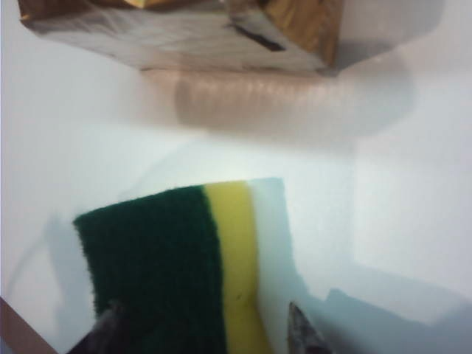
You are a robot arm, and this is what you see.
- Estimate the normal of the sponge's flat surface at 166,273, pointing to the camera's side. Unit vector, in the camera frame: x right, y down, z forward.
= (-0.55, 0.04, -0.83)
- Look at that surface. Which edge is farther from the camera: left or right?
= the left edge
